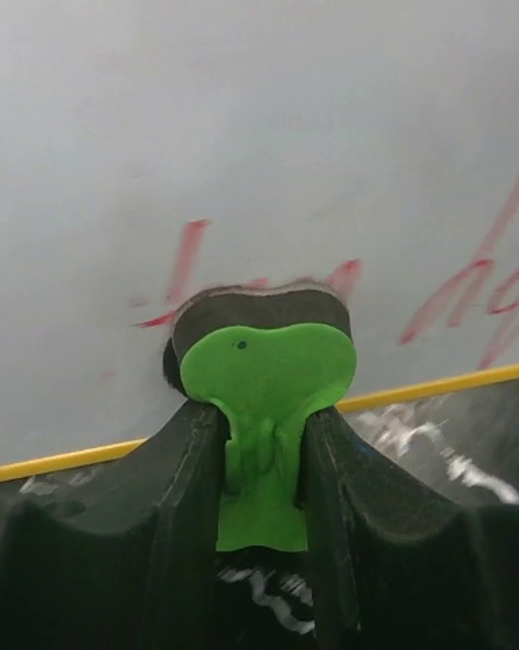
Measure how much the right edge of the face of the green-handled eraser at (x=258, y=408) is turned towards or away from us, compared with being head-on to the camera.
away by 3°
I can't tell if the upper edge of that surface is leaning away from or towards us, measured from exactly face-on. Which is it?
towards
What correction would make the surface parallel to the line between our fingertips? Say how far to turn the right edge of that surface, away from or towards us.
turn it towards us by 3°
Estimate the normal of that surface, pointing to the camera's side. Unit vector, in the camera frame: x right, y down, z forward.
x=0.04, y=0.39, z=-0.92
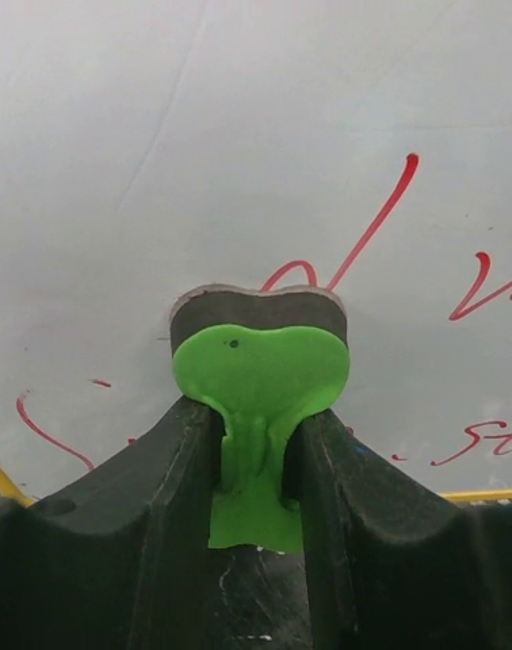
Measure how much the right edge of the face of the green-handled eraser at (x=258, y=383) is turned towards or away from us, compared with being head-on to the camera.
towards by 3°
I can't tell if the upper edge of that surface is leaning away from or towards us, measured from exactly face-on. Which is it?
towards
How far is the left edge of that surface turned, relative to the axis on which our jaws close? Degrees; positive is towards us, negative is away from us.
-2
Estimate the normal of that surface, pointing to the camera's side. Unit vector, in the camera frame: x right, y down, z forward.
x=-0.04, y=0.51, z=-0.86
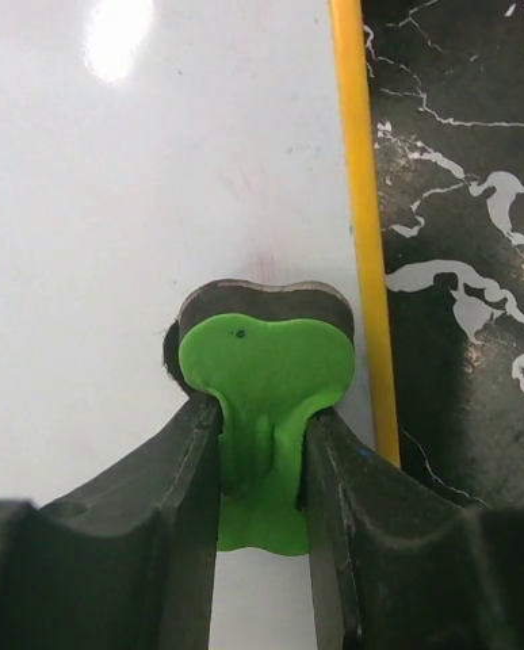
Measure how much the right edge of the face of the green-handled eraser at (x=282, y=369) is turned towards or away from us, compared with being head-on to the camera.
0°
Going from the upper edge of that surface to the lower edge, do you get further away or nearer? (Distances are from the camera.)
further away
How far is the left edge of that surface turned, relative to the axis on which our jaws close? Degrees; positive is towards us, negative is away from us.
-1
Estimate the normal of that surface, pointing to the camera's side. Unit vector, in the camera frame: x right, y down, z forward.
x=-0.04, y=0.30, z=-0.95
